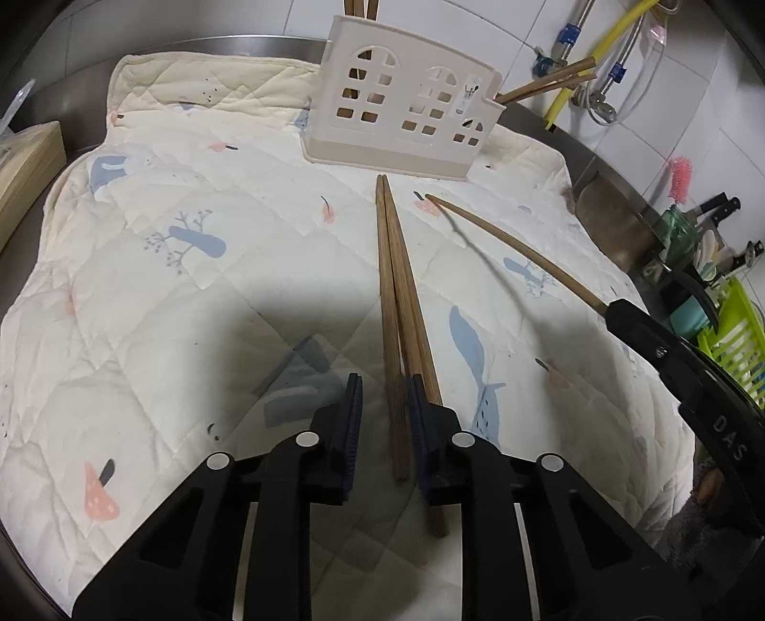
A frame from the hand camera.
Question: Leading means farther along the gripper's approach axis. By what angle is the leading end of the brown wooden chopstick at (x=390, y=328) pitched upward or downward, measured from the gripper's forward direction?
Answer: upward by 39 degrees

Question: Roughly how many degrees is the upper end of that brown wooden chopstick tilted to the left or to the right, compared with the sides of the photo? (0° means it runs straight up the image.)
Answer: to the left by 4 degrees

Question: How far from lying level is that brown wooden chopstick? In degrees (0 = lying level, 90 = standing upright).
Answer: 0 degrees

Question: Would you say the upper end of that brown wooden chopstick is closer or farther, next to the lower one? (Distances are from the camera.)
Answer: farther

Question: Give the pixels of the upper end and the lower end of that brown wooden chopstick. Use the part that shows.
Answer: (x=378, y=176) and (x=402, y=480)

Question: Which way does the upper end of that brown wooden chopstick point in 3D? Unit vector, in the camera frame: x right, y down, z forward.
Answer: [-0.05, -0.81, 0.58]

